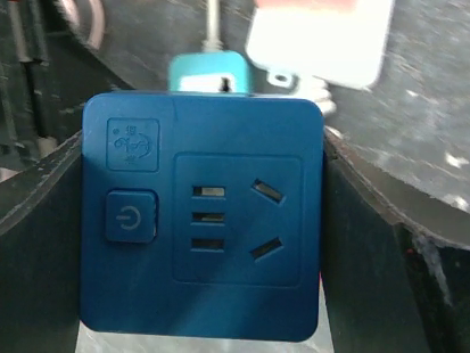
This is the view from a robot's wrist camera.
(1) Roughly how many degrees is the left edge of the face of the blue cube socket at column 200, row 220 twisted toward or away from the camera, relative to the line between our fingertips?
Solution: Away by 3 deg.
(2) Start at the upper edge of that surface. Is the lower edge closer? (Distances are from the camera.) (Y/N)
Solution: N
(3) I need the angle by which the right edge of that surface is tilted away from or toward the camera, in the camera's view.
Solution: Toward by 4 deg.
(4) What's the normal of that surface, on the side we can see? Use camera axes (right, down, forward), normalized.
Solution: [-0.01, 0.10, -1.00]
